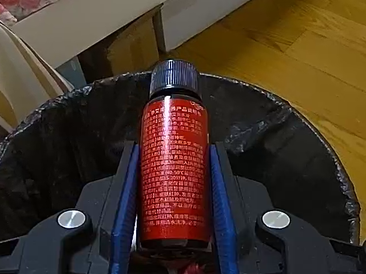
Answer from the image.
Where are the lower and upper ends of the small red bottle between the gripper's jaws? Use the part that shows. (169, 258) and (178, 59)
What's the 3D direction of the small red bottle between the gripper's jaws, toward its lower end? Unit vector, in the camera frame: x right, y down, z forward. [-0.03, 0.88, -0.47]
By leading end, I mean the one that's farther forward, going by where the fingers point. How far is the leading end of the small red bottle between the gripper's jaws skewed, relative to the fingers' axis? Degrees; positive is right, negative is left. 3
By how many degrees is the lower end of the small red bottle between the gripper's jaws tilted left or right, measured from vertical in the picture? 3° left
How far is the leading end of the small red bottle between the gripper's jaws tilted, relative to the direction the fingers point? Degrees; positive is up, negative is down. 36
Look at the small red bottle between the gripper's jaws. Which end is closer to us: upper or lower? the lower end
